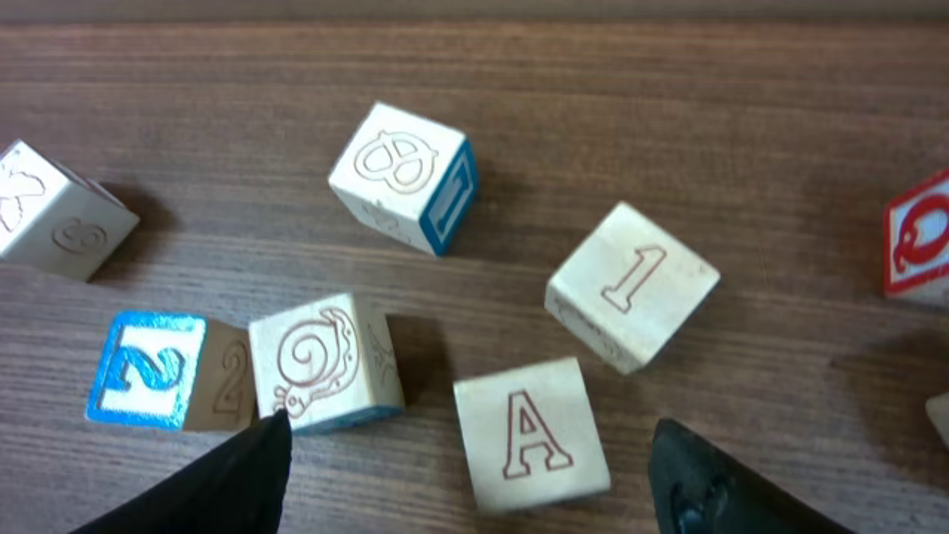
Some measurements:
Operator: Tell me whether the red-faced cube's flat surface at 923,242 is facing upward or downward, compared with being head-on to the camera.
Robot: upward
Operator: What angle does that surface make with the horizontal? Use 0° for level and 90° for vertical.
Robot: 90 degrees
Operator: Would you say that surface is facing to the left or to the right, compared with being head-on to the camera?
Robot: to the left
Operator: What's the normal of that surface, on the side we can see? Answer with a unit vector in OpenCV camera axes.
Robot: x=-0.97, y=-0.16, z=0.16
